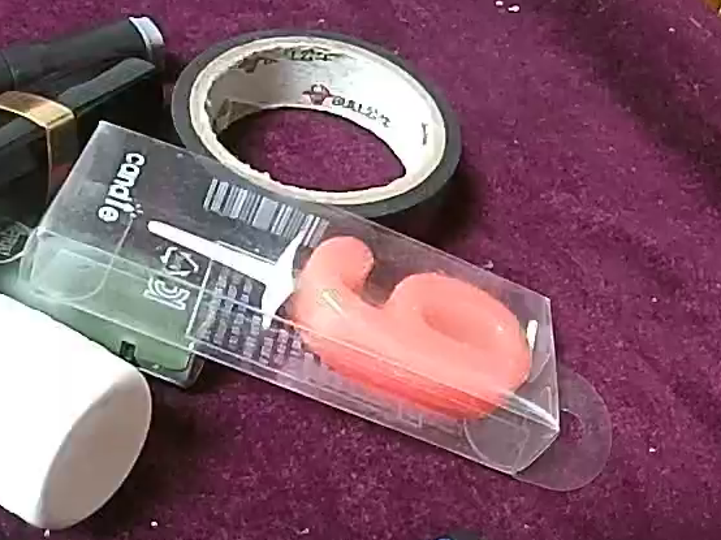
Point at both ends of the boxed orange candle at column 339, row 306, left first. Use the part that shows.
column 52, row 186 and column 618, row 435
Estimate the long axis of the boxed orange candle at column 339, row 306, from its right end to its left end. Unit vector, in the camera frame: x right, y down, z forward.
(-0.91, -0.39, -0.12)
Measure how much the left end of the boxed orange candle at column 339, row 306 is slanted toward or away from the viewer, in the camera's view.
Toward the viewer by 7°
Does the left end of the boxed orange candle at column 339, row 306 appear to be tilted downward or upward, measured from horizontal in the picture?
Upward
